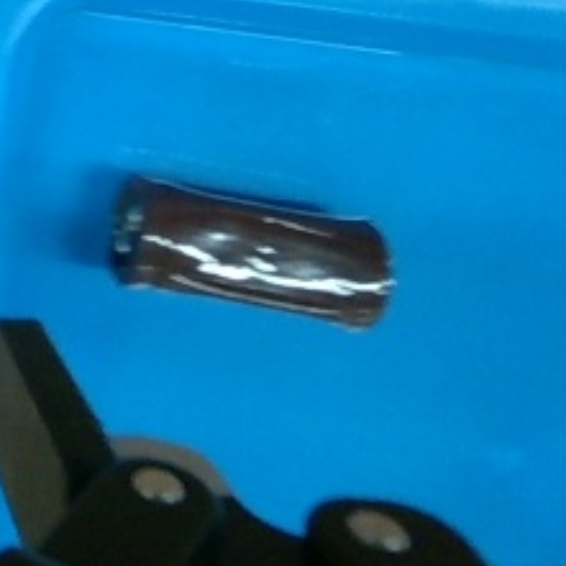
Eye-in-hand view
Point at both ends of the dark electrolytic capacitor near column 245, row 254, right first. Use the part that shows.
column 392, row 287 and column 114, row 224
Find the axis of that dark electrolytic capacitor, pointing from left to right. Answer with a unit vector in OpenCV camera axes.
(0.91, 0.17, 0.37)
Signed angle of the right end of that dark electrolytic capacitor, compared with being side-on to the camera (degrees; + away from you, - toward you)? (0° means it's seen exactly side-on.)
20
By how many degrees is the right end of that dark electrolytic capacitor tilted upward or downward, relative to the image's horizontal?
13 degrees downward.
